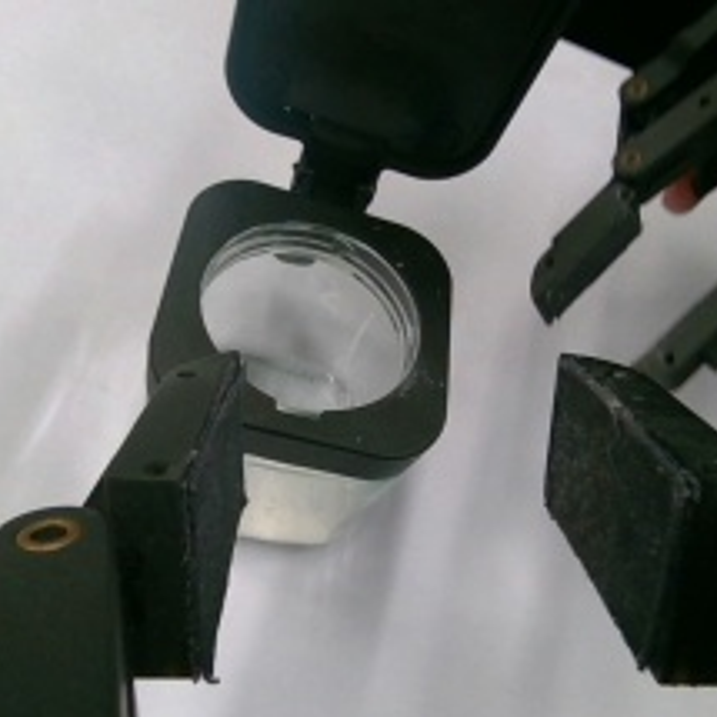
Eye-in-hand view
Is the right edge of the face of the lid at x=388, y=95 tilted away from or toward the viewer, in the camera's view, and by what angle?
toward the viewer by 5 deg
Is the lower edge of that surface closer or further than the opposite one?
further
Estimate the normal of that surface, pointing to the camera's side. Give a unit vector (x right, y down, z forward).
[-0.10, 0.81, -0.57]
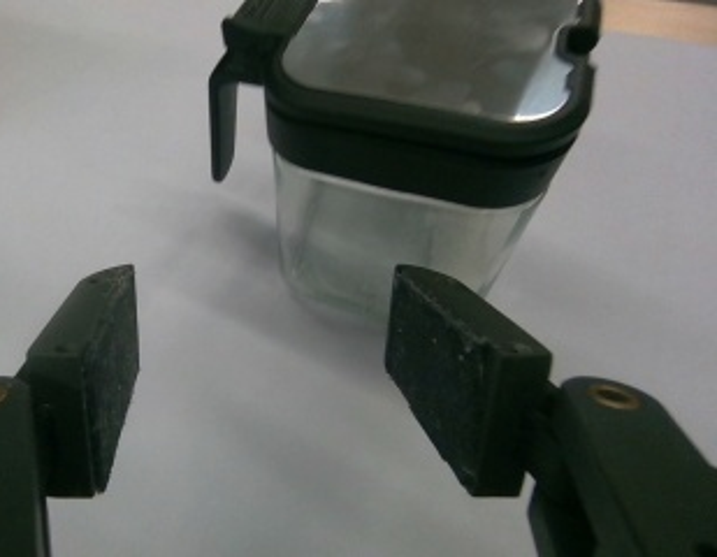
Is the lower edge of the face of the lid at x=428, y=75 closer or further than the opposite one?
closer
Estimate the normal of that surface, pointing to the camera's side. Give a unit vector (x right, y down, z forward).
[0.09, -0.51, -0.85]
